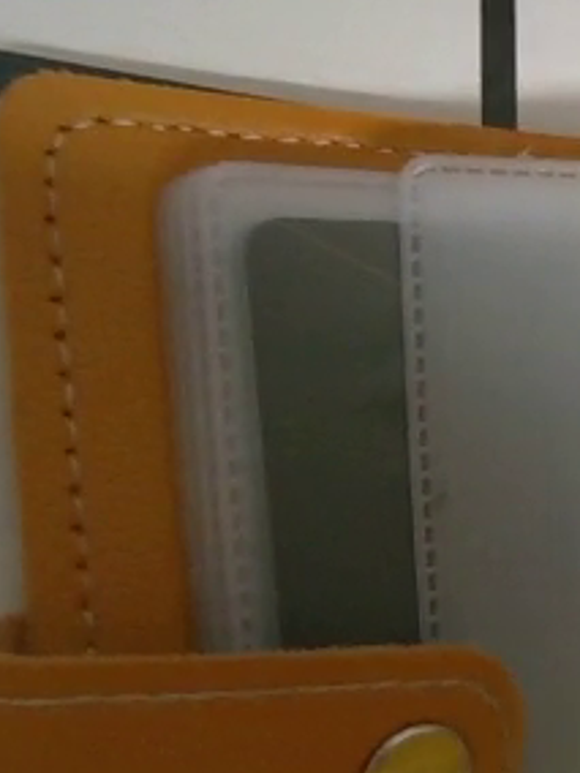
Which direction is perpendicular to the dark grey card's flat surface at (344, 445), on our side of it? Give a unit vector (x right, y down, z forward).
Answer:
x=0.14, y=-0.10, z=-0.98
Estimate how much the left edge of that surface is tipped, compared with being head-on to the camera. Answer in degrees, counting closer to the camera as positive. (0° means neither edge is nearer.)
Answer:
11
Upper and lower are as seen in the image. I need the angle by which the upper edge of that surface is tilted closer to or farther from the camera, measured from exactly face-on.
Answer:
farther by 3°
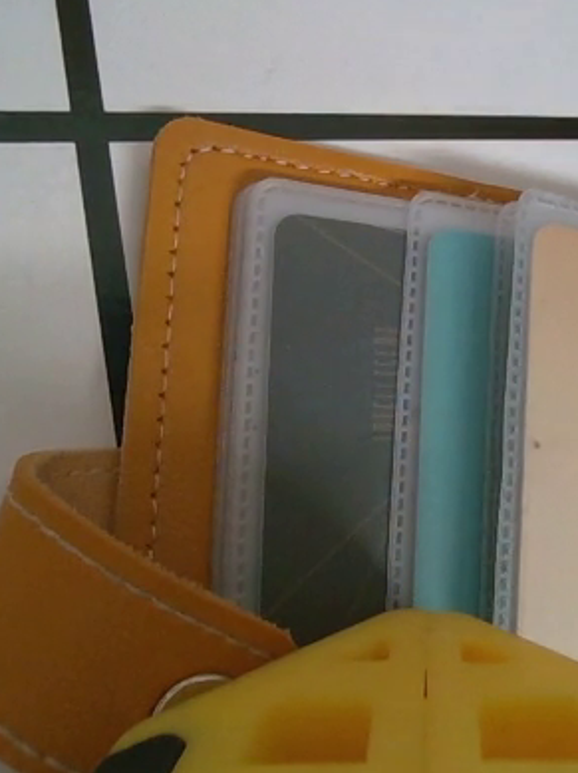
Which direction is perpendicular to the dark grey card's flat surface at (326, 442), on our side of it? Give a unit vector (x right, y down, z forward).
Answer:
x=0.16, y=-0.10, z=-0.98
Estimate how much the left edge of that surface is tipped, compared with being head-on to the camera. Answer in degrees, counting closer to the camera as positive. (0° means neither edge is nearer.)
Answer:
12
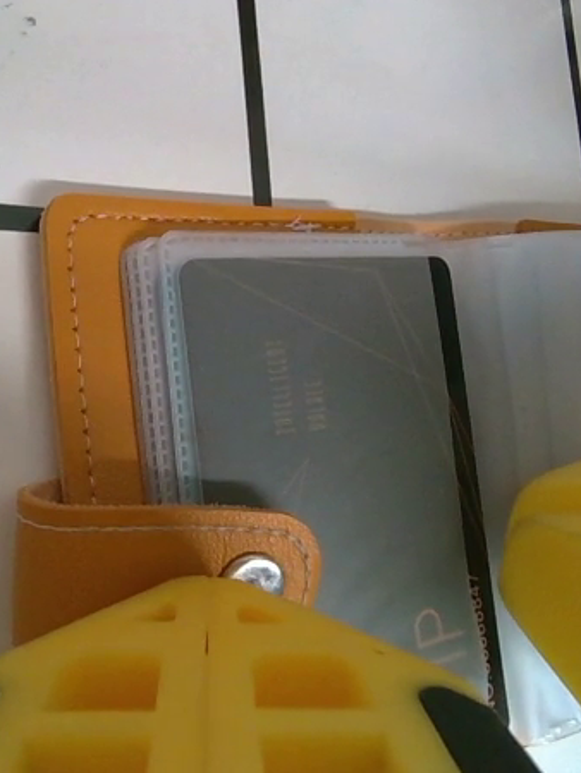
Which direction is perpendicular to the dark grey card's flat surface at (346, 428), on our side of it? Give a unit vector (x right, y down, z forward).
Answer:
x=0.54, y=-0.10, z=-0.83
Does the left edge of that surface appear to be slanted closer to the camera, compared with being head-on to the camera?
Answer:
yes
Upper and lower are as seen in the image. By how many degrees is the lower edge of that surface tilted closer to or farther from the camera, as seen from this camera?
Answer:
closer by 4°
